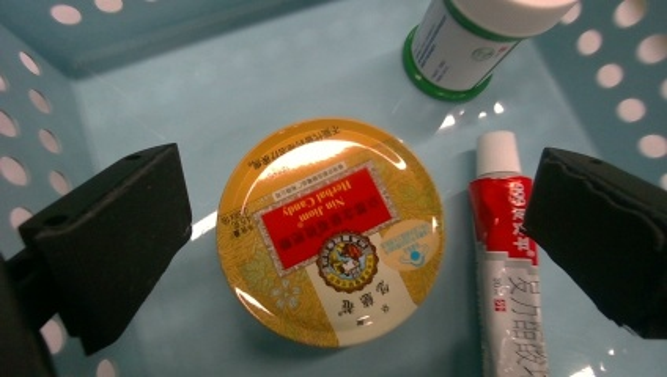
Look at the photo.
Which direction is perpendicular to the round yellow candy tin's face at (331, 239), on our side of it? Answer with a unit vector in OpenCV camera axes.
(0.05, -0.19, -0.98)
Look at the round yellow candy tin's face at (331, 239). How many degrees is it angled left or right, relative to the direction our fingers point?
Right by 3°.
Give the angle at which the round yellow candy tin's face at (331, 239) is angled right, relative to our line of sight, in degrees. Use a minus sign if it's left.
2
